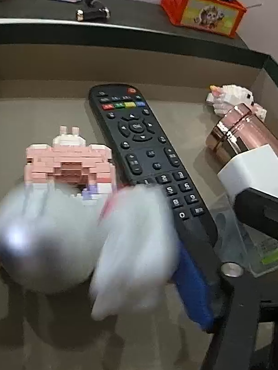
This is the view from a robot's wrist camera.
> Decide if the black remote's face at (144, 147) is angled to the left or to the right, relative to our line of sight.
Right
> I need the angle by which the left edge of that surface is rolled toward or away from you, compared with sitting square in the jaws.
Toward by 3°
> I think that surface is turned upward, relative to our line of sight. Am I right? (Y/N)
Y
